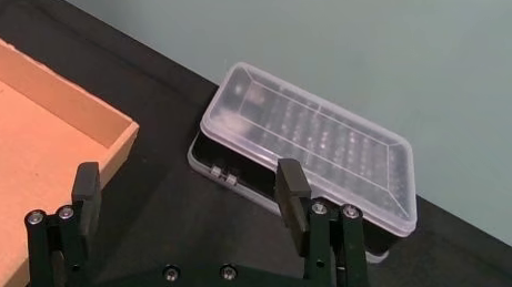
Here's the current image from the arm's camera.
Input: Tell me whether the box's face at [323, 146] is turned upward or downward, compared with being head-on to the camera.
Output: up
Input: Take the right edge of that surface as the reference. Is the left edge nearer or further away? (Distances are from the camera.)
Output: nearer
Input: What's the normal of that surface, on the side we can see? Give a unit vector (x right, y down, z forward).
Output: (0.35, -0.62, -0.70)
